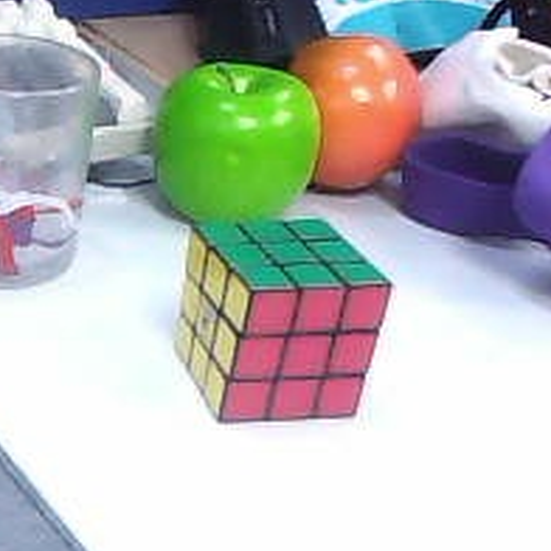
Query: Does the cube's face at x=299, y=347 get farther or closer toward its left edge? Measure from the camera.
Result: Closer.
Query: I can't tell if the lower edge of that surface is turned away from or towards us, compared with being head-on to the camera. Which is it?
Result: Away.
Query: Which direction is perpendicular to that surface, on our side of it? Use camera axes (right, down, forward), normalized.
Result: (0.38, 0.45, -0.81)
